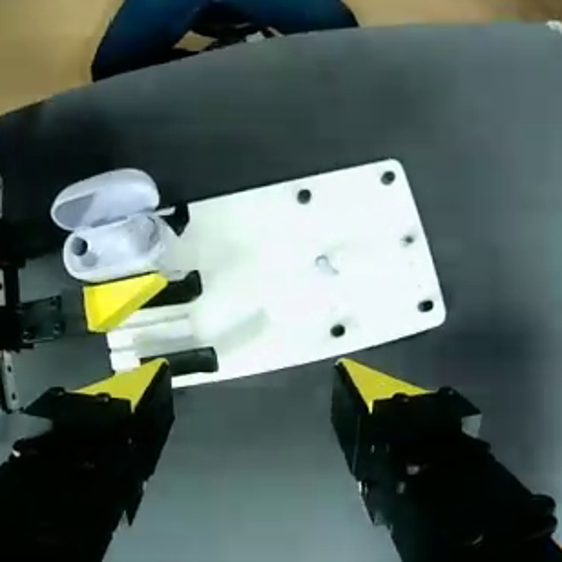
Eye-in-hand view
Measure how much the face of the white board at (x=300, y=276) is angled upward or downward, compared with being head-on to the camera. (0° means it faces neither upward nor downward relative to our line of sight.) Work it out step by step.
Normal (right, down, forward): [-0.01, -0.14, -0.99]
Result: 8° upward.
